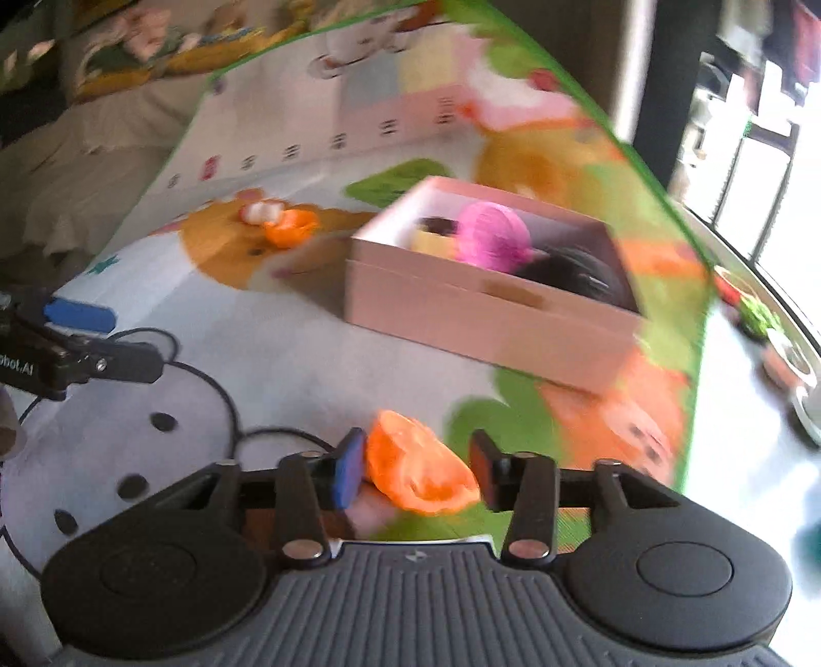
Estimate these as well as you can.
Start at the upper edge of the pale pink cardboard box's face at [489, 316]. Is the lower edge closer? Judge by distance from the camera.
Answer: No.
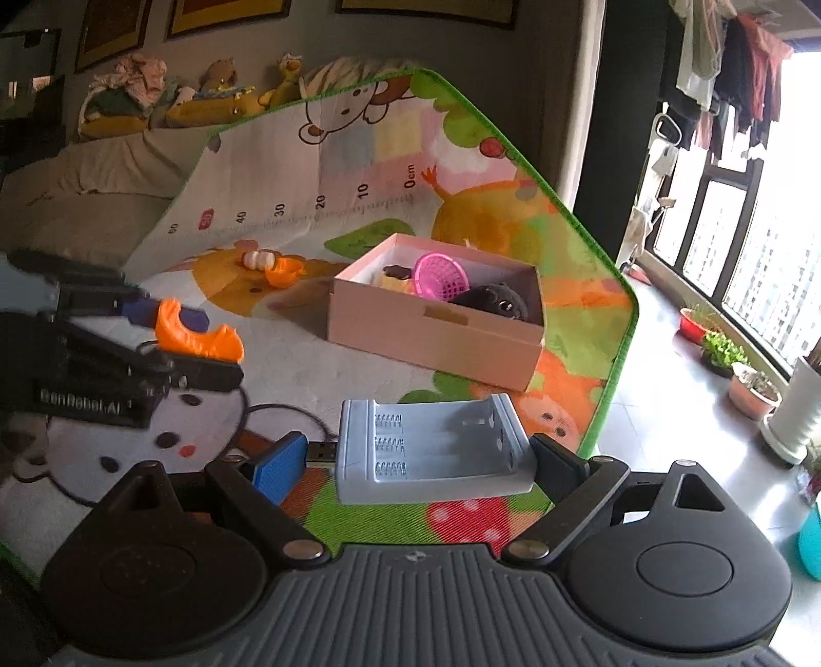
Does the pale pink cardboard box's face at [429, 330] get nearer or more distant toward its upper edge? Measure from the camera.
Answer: Nearer.
